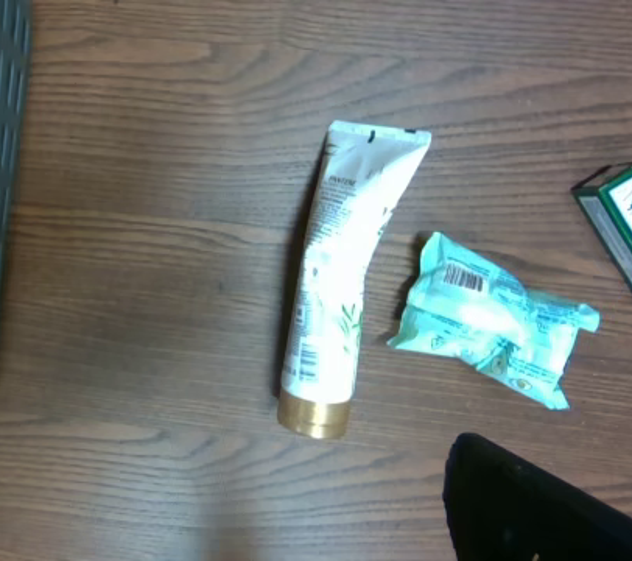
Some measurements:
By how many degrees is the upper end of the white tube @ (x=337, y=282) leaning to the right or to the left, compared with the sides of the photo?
Right by 12°.
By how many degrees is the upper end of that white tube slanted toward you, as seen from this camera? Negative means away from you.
6
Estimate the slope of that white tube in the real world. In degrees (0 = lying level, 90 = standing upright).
1°.
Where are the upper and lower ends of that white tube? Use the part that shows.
(x=371, y=125) and (x=303, y=433)
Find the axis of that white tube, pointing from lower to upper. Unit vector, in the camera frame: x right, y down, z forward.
(0.20, -0.97, -0.11)
